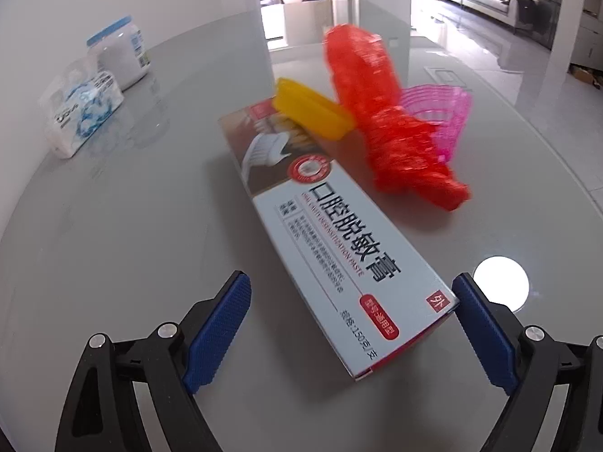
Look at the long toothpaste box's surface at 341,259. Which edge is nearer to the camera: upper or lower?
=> the lower edge
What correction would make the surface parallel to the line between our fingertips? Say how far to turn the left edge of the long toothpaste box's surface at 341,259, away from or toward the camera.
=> turn it 4 deg toward the camera
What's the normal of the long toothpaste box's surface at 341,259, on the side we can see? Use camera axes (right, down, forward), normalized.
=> [-0.20, -0.58, -0.79]
